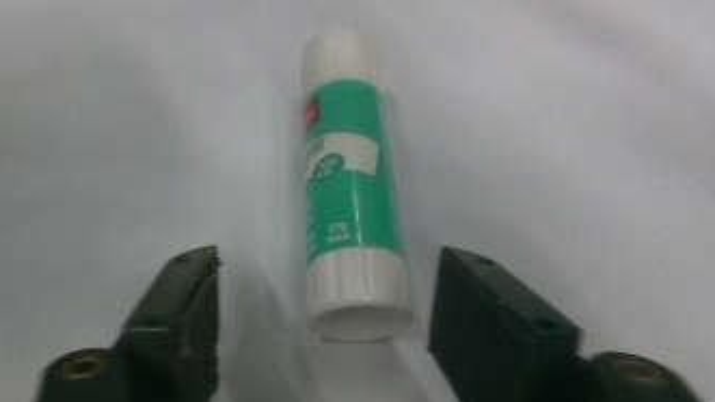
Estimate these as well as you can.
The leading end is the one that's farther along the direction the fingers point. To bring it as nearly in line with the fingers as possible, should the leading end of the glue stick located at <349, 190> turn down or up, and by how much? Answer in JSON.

{"turn": "down", "degrees": 43}

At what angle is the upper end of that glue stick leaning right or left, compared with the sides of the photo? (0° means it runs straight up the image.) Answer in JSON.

{"direction": "left", "degrees": 6}

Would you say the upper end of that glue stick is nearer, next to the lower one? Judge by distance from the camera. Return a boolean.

false

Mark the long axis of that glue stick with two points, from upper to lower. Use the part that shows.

<333, 28> and <364, 341>

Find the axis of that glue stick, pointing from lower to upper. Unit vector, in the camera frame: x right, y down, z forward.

(-0.09, -0.81, 0.58)

